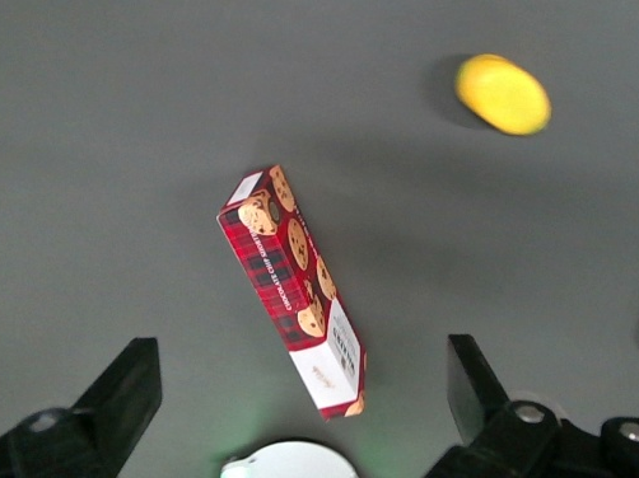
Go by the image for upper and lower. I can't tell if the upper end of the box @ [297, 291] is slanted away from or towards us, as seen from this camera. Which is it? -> Towards
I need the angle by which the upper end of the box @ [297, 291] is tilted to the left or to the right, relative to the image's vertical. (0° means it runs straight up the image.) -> 25 deg left
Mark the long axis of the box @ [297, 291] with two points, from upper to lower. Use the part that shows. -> [243, 177] and [356, 414]
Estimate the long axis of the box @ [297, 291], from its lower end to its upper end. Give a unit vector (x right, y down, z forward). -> x=-0.37, y=-0.84, z=-0.40
